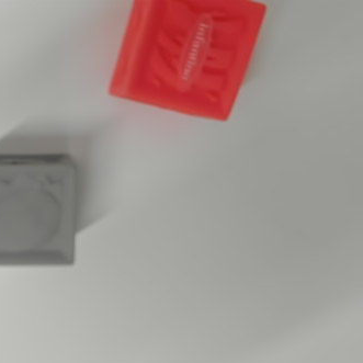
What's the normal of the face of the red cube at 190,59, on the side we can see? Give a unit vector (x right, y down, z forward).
x=0.26, y=0.14, z=-0.95
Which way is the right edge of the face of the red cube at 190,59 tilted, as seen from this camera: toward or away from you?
Away from me
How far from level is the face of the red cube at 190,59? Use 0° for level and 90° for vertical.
1°
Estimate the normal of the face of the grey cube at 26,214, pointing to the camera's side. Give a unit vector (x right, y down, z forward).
x=0.29, y=0.11, z=-0.95
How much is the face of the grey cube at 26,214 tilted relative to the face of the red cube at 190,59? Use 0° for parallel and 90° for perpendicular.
2°
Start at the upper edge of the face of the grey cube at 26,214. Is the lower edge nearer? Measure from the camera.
No
